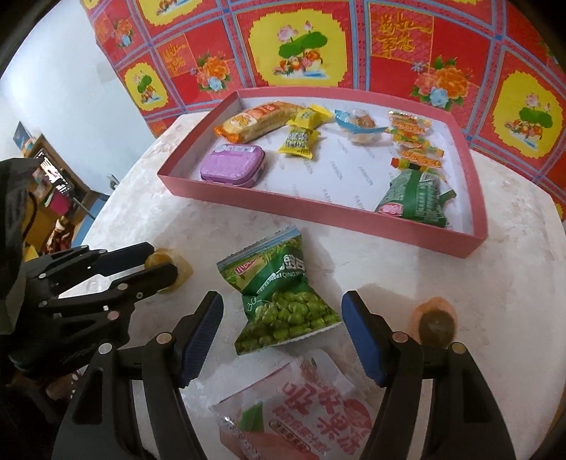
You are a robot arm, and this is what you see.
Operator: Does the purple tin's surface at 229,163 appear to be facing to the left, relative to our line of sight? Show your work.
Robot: Normal (right, down, forward): x=-0.19, y=-0.45, z=-0.87
Result: Yes.
